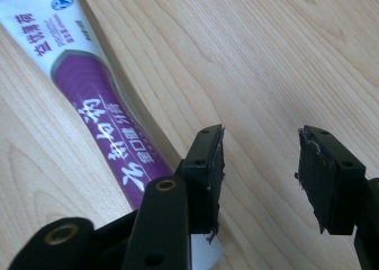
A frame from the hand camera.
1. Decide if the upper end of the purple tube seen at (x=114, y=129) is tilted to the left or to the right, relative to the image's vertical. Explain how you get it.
Ends: upper (x=67, y=50); lower (x=156, y=196)
Result: Left.
